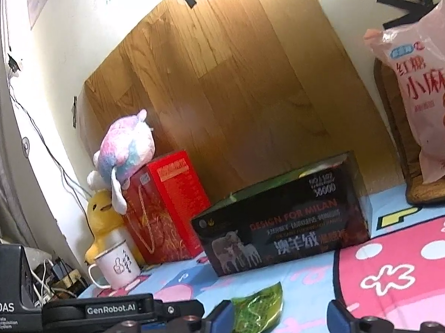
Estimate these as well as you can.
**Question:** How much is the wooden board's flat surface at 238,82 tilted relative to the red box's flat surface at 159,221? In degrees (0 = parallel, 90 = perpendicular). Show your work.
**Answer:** Normal (right, down, forward): (-0.56, 0.27, -0.78)
Other normal: (-0.62, 0.28, -0.73)
Result: 4 deg

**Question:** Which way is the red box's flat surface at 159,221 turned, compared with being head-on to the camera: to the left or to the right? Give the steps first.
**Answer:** Normal (right, down, forward): (-0.62, 0.28, -0.73)
Result: to the left

